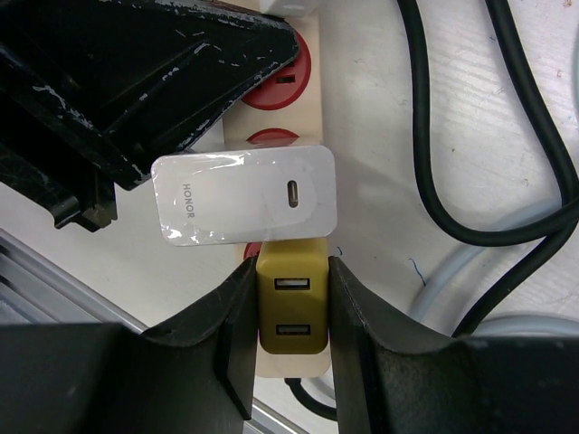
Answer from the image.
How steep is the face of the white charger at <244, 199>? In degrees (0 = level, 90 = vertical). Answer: 19°
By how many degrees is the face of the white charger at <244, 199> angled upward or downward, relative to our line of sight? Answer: down by 11°
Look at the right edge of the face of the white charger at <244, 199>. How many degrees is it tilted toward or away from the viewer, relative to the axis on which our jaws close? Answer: toward by 1°
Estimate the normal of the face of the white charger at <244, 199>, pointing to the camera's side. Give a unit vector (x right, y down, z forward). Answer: [-0.03, 0.23, -0.97]
